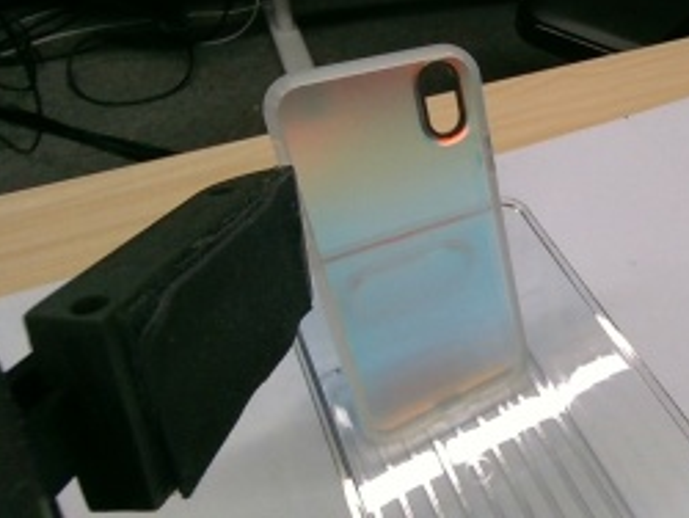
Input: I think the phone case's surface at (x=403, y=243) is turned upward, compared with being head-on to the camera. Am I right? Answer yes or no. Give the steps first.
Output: Normal (right, down, forward): x=0.26, y=0.38, z=-0.89
Result: no
